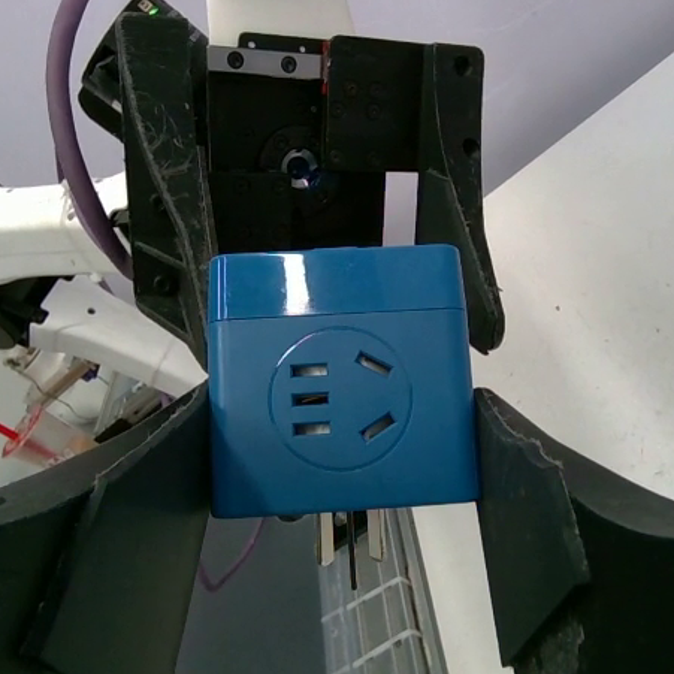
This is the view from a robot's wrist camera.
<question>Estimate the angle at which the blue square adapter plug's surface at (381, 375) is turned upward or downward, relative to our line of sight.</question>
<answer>up by 6 degrees</answer>
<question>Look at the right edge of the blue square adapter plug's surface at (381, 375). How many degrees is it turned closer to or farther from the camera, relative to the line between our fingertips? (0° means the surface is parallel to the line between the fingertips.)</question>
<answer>farther by 3 degrees</answer>
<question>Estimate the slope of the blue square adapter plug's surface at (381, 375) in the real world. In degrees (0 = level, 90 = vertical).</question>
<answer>53 degrees</answer>
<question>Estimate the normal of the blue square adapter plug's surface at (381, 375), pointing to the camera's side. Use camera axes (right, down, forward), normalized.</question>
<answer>[-0.02, -0.17, -0.99]</answer>
